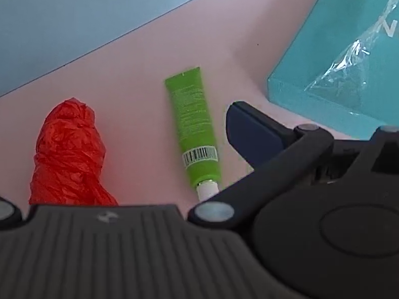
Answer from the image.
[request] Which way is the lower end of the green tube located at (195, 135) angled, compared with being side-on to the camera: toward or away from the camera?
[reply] Toward the camera
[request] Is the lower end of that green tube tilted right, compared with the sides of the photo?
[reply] Yes
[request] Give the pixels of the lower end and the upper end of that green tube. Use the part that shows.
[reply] (210, 198) and (178, 72)
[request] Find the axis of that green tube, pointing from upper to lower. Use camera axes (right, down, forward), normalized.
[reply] [0.21, 0.79, -0.57]
